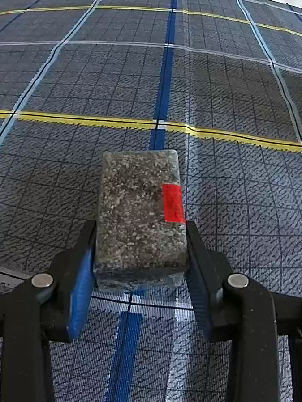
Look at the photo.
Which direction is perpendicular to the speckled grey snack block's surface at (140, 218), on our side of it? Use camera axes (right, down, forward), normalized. x=0.01, y=-0.49, z=-0.87
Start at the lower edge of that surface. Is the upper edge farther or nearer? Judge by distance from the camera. Farther
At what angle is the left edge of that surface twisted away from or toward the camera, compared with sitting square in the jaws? 2° away
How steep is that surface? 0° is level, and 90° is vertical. 2°
